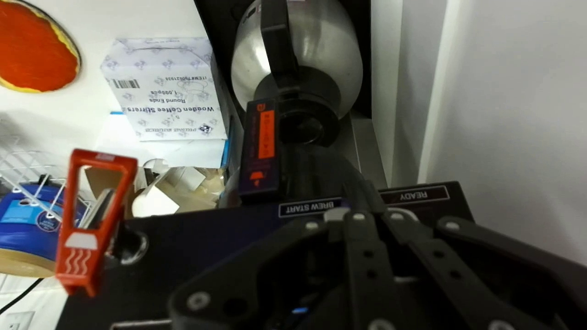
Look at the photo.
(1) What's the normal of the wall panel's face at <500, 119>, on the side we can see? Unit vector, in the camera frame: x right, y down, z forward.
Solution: x=-0.97, y=0.25, z=0.07
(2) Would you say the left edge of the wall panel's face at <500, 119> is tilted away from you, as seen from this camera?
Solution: Yes
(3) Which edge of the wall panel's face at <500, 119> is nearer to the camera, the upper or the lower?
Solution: Upper
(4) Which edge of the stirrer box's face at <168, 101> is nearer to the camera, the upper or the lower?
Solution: Upper
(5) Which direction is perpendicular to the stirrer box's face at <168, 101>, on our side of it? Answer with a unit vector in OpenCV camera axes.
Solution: x=0.02, y=0.79, z=-0.61
